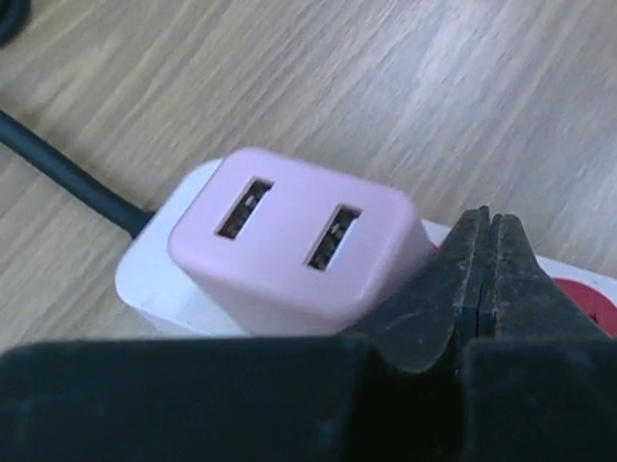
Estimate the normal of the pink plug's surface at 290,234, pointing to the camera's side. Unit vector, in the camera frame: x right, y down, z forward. [-0.30, -0.42, -0.86]
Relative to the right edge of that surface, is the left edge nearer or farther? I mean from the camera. farther
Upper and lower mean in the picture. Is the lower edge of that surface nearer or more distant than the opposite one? nearer
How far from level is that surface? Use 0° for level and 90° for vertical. 29°
